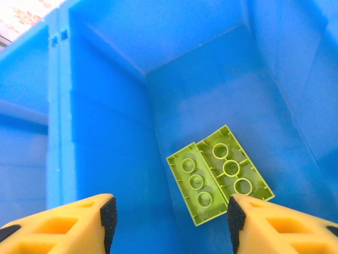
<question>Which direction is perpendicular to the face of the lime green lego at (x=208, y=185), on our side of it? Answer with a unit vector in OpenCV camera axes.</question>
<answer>x=-0.40, y=-0.31, z=-0.86</answer>
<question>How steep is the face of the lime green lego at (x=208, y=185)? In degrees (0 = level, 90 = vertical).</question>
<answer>3°</answer>
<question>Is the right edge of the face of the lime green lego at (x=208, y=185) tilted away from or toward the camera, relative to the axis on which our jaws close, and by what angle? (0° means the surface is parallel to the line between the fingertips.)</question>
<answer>Toward the camera by 23°</answer>
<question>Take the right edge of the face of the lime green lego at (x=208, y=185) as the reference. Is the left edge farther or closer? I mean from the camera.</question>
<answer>Farther</answer>
